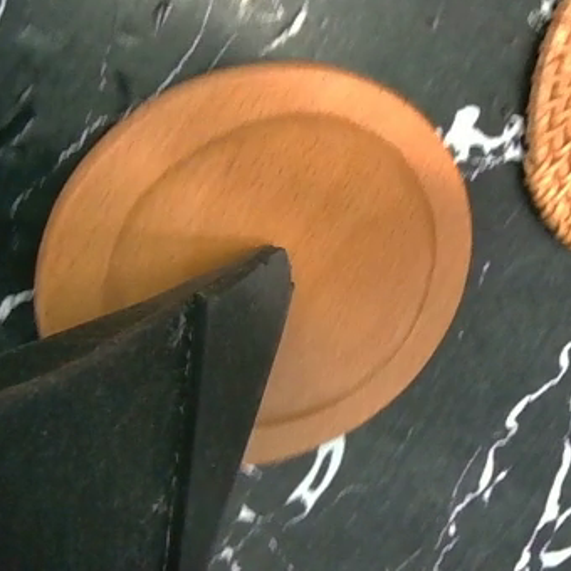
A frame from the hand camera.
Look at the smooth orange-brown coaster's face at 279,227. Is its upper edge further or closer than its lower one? closer
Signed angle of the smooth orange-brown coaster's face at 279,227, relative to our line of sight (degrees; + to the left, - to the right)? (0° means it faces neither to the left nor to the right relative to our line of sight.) -12
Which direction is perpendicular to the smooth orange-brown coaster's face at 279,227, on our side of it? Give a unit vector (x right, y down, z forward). x=0.20, y=0.45, z=-0.87
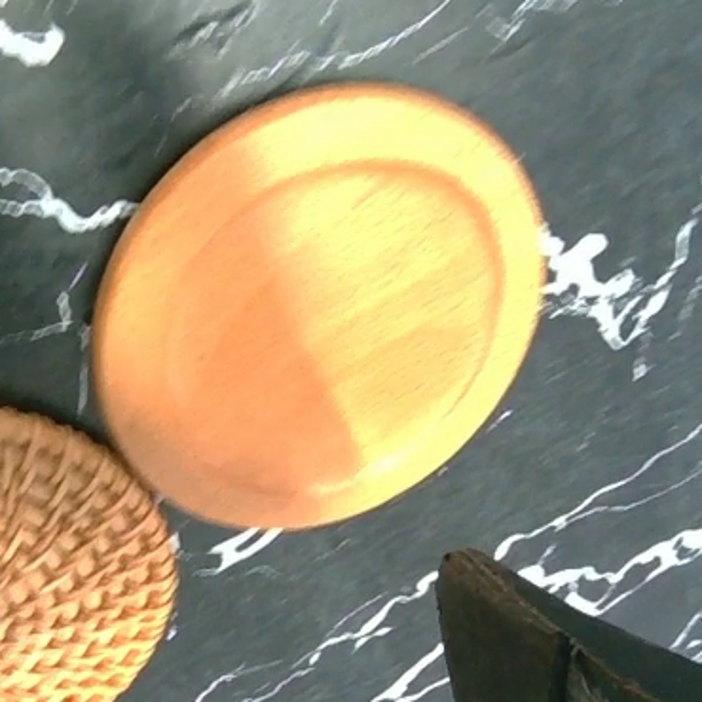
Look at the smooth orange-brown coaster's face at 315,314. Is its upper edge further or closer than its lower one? closer
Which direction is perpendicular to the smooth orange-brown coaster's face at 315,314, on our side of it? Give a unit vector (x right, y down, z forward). x=0.42, y=0.45, z=-0.79
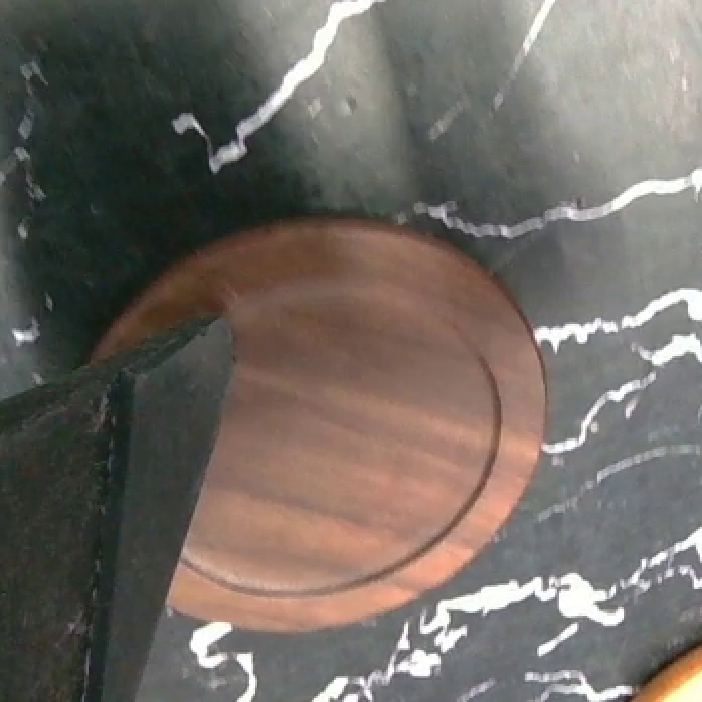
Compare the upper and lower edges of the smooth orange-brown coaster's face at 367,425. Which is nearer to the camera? upper
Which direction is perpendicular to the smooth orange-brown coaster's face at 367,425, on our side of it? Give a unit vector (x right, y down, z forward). x=0.15, y=0.48, z=-0.87
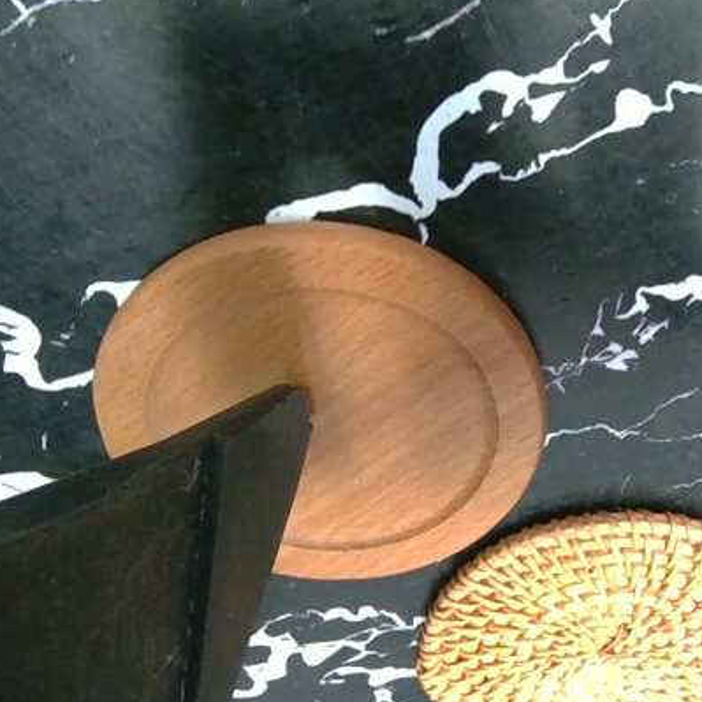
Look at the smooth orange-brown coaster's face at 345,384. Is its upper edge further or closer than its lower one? closer
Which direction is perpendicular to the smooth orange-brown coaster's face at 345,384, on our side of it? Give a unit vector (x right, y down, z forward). x=-0.12, y=0.57, z=-0.82
